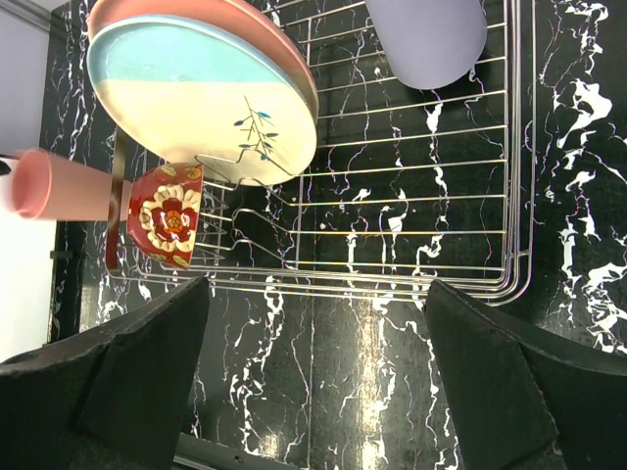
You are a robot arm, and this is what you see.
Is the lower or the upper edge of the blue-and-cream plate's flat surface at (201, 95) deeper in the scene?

Lower.

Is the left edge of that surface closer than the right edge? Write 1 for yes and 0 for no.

0

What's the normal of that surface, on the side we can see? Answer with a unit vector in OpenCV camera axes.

[-0.21, 0.89, -0.41]

